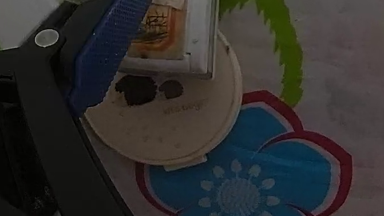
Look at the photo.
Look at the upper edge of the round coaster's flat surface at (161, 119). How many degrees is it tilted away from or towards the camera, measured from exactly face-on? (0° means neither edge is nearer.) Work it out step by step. Normal (right, down, forward): (-0.28, -0.03, -0.96)
Result: 0°.
